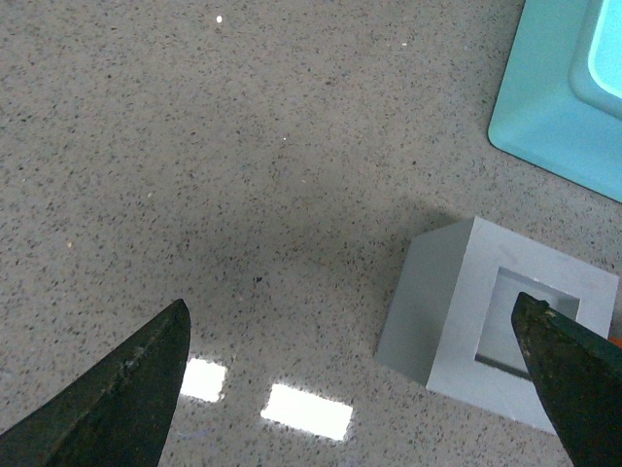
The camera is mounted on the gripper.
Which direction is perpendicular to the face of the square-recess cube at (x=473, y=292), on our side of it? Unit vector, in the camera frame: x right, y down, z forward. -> [0.18, -0.18, -0.97]
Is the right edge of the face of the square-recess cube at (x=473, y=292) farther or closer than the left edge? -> Farther
